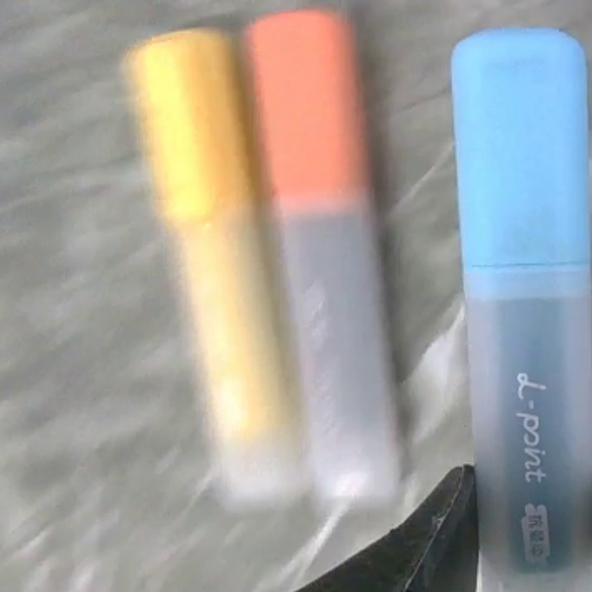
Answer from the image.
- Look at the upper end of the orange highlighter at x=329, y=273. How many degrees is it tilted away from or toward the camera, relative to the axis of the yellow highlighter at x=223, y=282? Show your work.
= Ends: upper x=297, y=10; lower x=358, y=506
Axis, lower to upper (right, down, forward): (-0.10, -0.99, -0.03)
Other ends: upper x=167, y=28; lower x=274, y=504
Other axis, lower to upper: (-0.18, -0.98, 0.01)
Result: Toward the camera by 2°.
